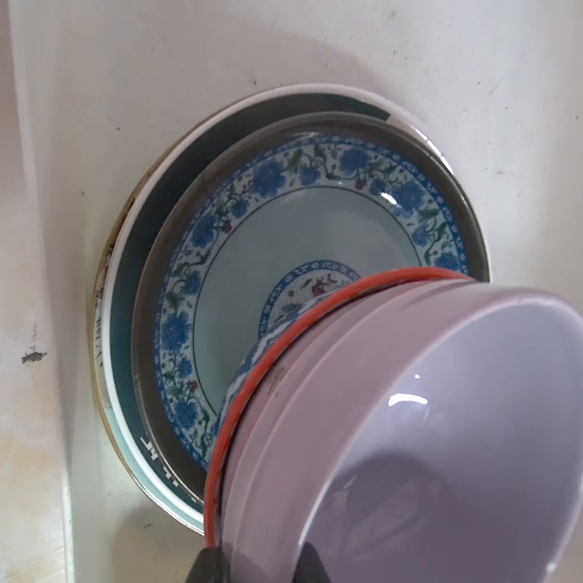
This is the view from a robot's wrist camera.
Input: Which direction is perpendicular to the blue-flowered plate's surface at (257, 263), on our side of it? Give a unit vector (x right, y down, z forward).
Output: x=0.40, y=0.12, z=-0.91
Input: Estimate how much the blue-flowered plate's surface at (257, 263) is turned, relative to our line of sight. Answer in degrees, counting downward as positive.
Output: 4
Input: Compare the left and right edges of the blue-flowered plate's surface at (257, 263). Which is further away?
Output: the right edge
